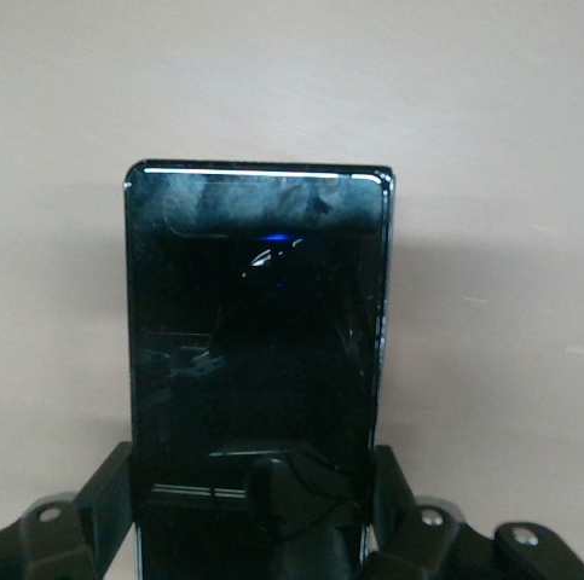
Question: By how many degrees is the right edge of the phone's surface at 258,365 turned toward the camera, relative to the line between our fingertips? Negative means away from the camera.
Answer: 4

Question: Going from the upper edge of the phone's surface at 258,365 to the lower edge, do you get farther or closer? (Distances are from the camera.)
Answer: farther

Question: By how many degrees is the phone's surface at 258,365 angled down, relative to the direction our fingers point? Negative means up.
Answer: 4

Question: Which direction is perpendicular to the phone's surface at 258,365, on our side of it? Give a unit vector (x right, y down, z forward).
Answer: [-0.05, 0.19, -0.98]

